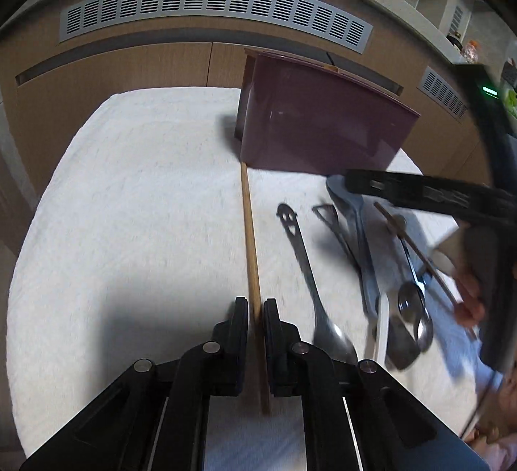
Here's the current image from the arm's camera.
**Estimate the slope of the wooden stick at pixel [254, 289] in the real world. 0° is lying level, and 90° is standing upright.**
0°

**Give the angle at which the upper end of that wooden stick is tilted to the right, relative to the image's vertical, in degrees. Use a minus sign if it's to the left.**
-5

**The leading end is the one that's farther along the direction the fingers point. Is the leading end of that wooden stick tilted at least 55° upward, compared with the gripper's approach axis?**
no

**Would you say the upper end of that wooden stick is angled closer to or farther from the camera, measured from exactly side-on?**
farther

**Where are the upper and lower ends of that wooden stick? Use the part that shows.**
[243, 162] and [266, 415]

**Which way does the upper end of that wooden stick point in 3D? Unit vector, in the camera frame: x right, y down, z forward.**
[-0.09, -0.81, 0.58]

